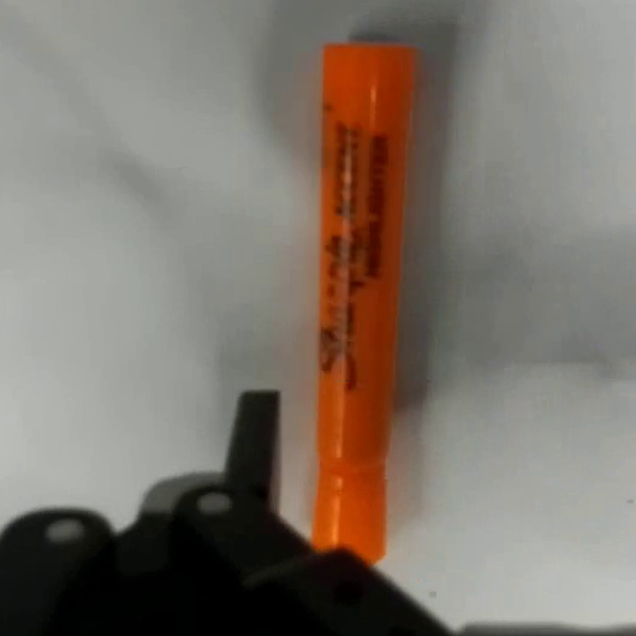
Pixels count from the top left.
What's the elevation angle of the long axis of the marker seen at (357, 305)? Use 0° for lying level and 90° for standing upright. 0°
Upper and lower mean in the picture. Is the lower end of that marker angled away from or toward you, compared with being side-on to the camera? Away
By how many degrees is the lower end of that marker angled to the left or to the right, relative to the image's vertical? 2° left
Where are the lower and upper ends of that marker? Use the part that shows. (349, 561) and (364, 42)
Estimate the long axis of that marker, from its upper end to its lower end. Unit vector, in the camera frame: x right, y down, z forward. x=-0.01, y=0.96, z=0.29
